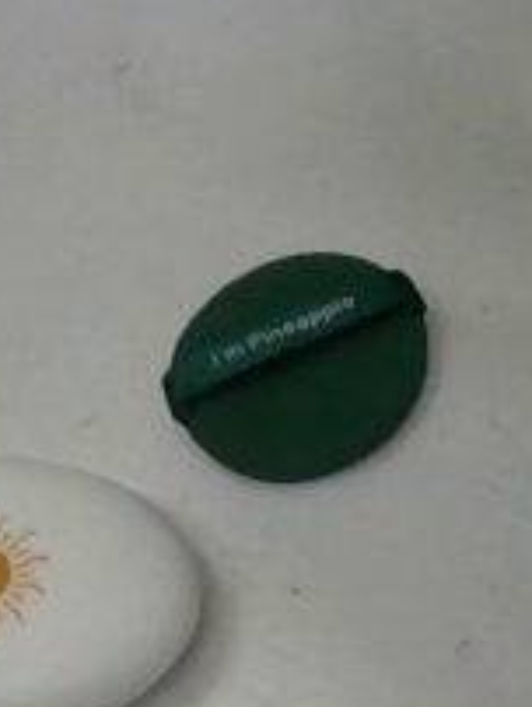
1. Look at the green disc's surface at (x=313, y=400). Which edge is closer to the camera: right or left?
Right
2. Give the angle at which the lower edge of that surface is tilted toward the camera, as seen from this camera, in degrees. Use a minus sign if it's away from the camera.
22
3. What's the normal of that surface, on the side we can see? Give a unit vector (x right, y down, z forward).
[-0.20, -0.40, -0.89]
